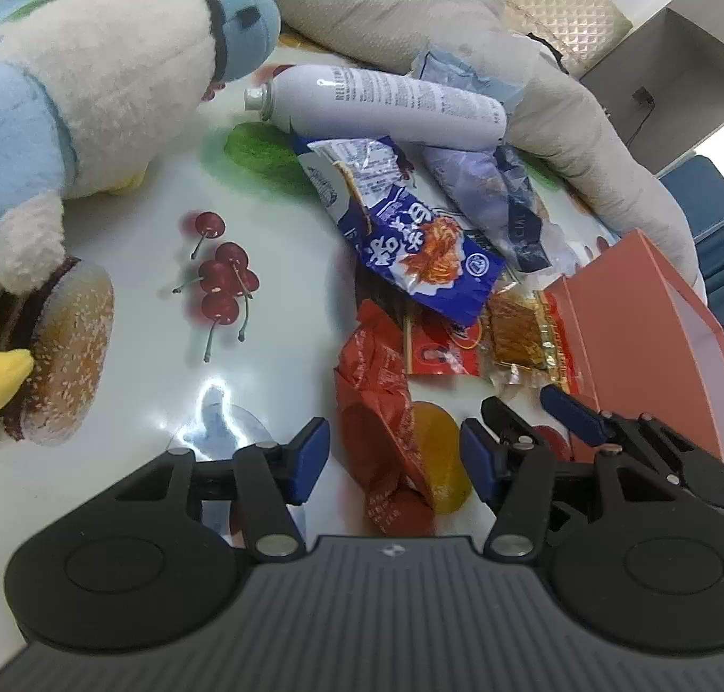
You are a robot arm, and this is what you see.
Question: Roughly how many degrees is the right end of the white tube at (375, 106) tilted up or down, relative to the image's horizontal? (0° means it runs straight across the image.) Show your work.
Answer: Ends: right (504, 132); left (245, 97)
Result: Down by 8 deg.

